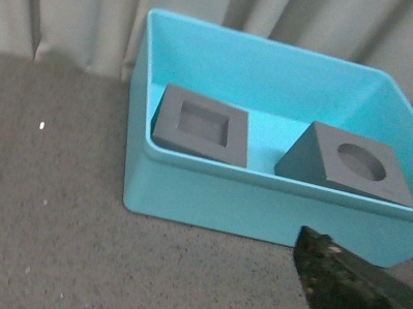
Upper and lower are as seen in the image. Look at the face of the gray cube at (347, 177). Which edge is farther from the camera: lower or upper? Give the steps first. Normal (right, down, forward): [0.41, -0.68, -0.60]
Result: the upper edge
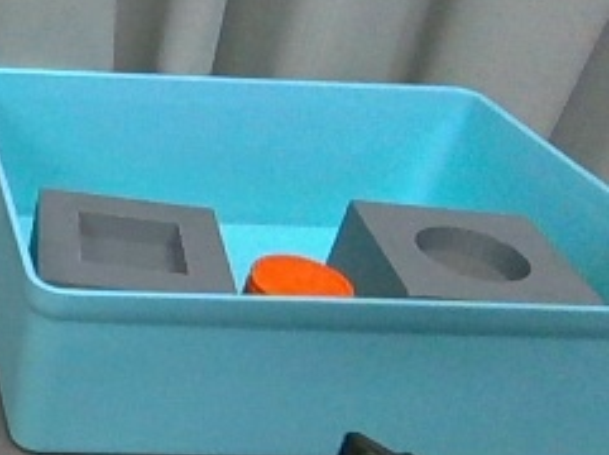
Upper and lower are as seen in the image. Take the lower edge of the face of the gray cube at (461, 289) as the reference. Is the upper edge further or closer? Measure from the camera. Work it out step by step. Normal (right, down, forward): [0.27, -0.85, -0.46]
Result: further
